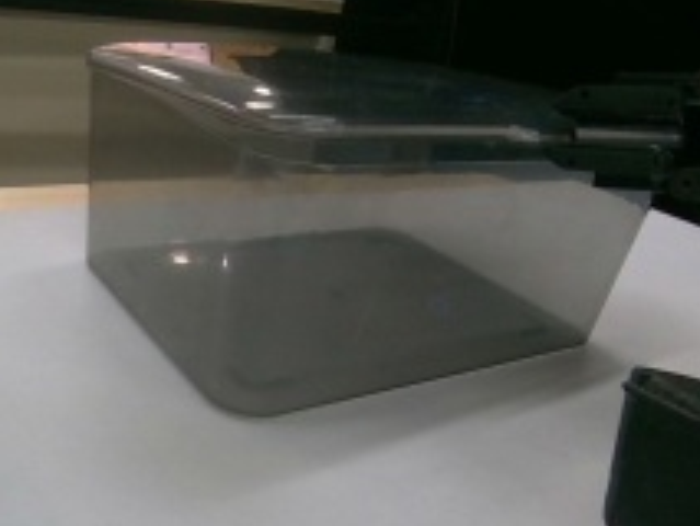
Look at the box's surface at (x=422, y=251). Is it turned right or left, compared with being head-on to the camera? Right.
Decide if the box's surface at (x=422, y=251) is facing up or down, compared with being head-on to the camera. Down.
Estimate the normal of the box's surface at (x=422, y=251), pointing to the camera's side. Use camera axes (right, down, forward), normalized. [0.60, 0.42, -0.68]
